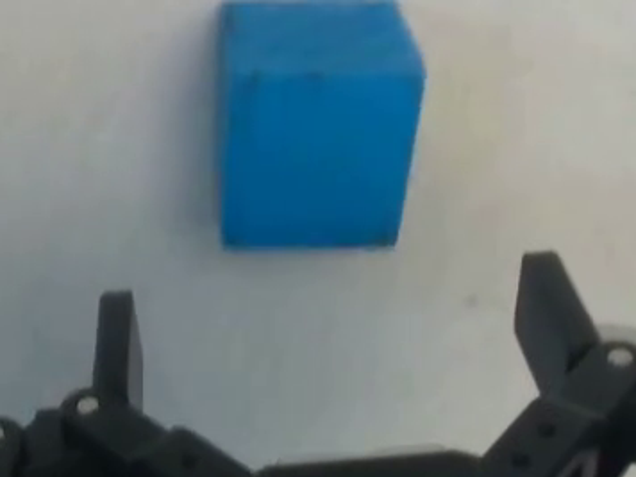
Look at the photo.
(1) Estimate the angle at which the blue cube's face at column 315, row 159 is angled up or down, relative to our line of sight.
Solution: Down by 26°.
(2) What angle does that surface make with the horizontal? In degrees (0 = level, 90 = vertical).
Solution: 0°.
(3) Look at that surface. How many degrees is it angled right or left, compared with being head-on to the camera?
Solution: Right by 7°.
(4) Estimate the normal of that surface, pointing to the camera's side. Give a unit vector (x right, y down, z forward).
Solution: (0.11, 0.50, -0.86)
